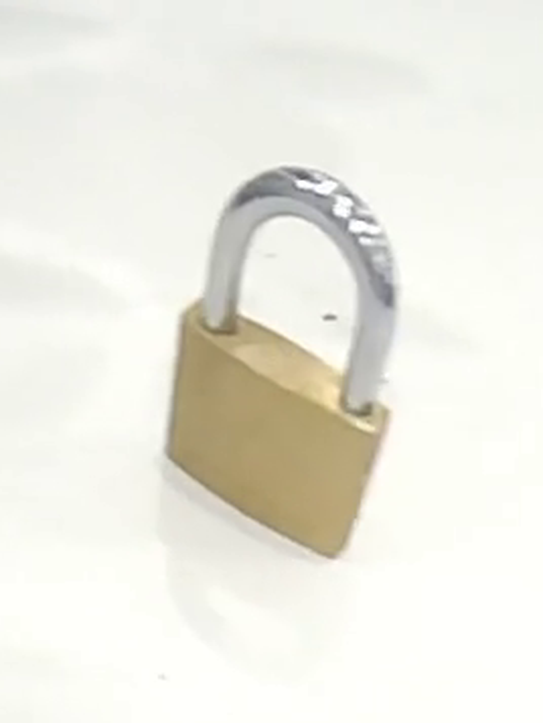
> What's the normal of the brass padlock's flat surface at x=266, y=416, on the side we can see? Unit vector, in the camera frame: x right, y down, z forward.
(-0.48, 0.35, -0.80)
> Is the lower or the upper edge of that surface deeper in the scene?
Lower.
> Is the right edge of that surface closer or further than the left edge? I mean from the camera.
Closer.
